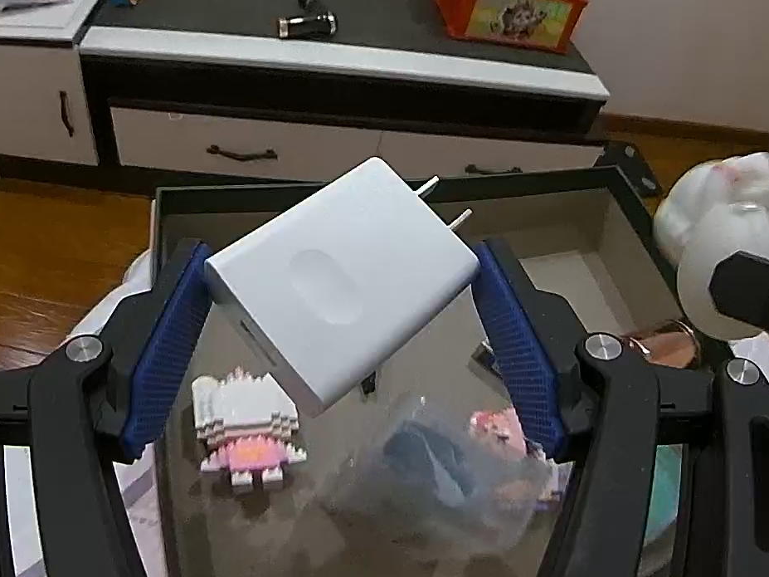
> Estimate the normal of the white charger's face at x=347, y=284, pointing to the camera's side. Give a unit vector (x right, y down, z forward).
(0.25, -0.38, -0.89)
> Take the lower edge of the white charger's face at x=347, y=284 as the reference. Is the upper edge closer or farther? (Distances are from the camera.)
farther
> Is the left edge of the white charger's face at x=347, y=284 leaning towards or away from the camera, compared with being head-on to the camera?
towards
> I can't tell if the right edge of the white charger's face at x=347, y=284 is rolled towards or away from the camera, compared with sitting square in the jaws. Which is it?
away
